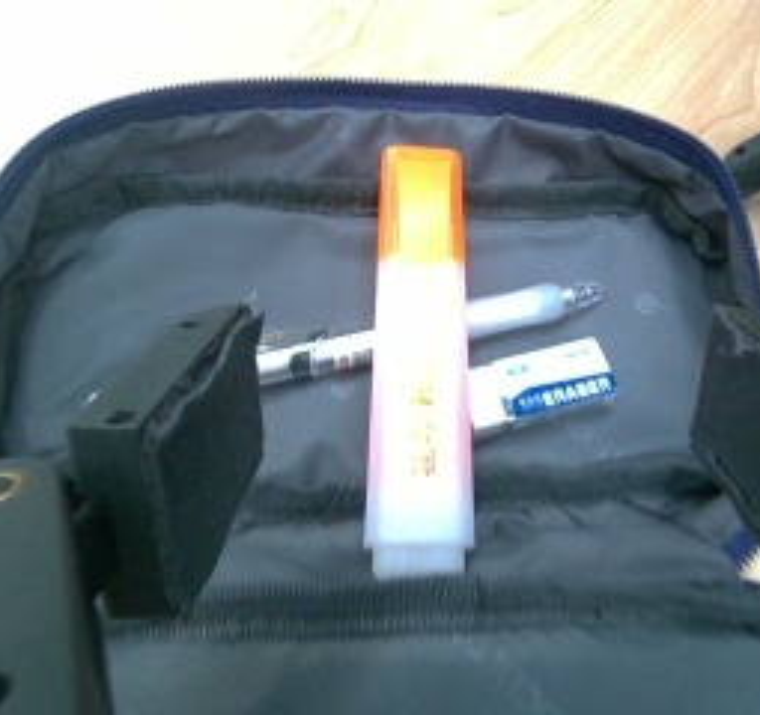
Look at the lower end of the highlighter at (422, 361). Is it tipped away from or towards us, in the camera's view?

Towards us.

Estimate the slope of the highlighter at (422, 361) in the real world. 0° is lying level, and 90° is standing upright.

2°.

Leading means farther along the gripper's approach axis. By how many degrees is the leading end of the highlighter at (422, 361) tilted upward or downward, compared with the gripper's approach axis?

47° upward.

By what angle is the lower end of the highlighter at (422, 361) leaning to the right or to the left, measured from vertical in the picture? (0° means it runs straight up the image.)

1° to the left.

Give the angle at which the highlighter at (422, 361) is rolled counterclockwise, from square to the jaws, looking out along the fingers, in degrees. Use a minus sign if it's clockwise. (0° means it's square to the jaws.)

0

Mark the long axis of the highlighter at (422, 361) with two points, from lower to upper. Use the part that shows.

(419, 576) and (424, 147)

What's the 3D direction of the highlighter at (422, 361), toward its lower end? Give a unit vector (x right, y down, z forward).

(-0.04, 0.90, -0.43)

